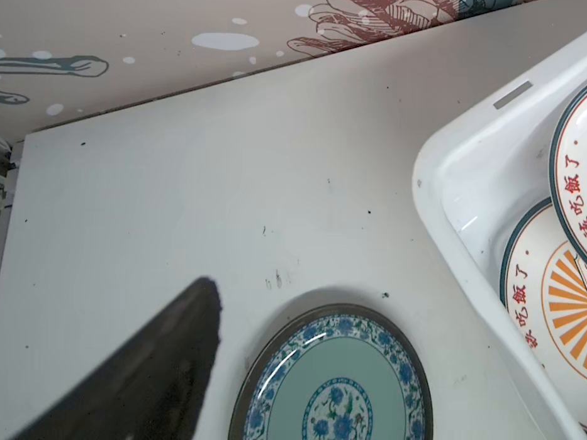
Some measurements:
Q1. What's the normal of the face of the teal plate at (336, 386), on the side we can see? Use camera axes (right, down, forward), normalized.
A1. x=-0.25, y=-0.24, z=-0.94

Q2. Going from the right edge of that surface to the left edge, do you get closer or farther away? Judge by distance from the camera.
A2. farther away

